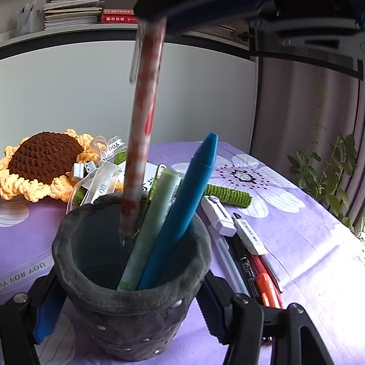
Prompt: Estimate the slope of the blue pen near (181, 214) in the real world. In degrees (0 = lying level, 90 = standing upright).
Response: 70°.

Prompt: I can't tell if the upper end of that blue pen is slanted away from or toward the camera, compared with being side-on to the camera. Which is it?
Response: Toward.

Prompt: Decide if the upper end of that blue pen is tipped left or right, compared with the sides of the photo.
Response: Right.

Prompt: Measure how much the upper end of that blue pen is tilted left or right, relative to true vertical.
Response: Right by 17°.

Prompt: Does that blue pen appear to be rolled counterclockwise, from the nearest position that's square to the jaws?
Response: No.

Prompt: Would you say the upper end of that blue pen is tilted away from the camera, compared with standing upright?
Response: Yes.

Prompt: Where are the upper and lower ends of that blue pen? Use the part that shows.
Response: (214, 134) and (142, 291)

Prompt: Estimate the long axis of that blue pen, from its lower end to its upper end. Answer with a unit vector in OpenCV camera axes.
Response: (0.37, -0.89, -0.25)

